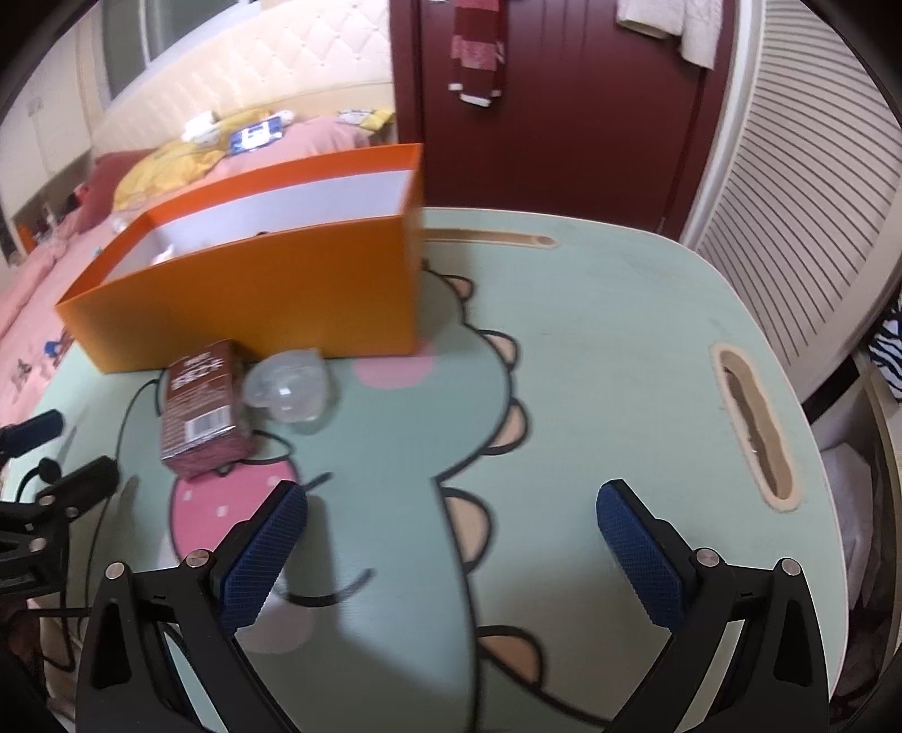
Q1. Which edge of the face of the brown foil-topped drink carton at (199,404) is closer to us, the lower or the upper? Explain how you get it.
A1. Normal (right, down, forward): x=-0.01, y=-0.64, z=-0.77
Result: lower

